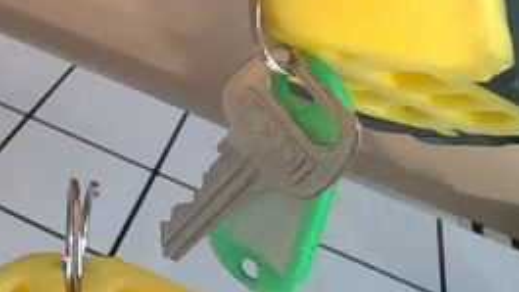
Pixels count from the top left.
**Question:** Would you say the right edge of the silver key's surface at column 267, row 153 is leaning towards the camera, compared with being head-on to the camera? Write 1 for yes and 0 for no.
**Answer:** 1

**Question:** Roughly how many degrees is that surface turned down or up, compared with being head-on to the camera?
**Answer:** down by 22 deg

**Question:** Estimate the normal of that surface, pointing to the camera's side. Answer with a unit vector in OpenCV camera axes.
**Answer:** [-0.46, 0.32, -0.83]

